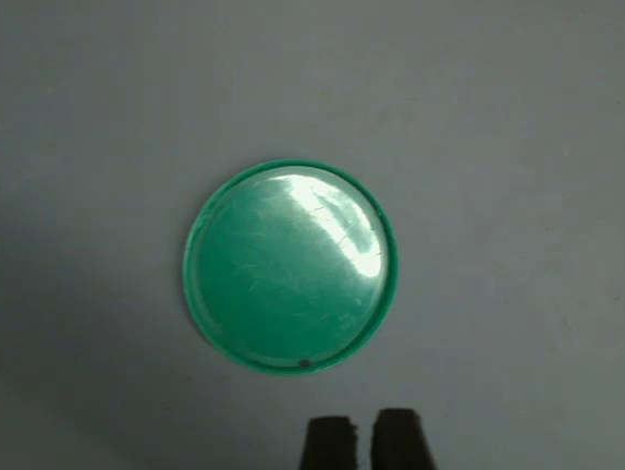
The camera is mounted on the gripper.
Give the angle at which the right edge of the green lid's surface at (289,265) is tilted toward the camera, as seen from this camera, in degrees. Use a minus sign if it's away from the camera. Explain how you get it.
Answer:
Normal (right, down, forward): (0.06, 0.04, -1.00)
Result: -1
